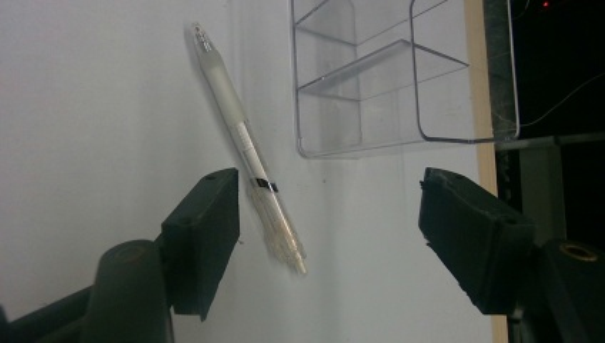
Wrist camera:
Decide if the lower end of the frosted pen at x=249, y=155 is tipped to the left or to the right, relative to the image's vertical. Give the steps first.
Ends: lower x=297, y=277; upper x=198, y=23
Result: To the right.
